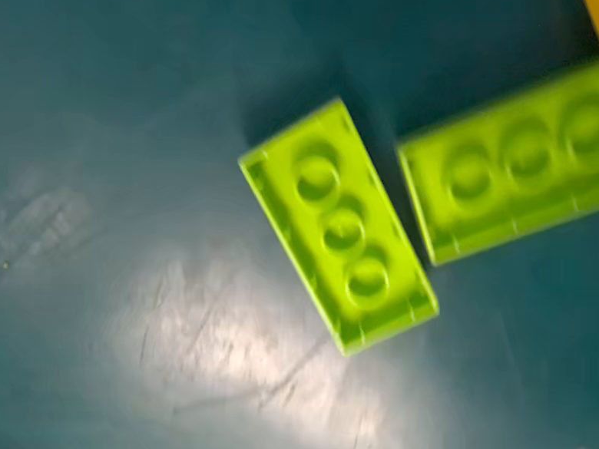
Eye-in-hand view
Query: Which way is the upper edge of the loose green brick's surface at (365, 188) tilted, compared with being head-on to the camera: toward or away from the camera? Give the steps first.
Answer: Normal (right, down, forward): (0.06, 0.30, -0.95)
Result: Toward the camera
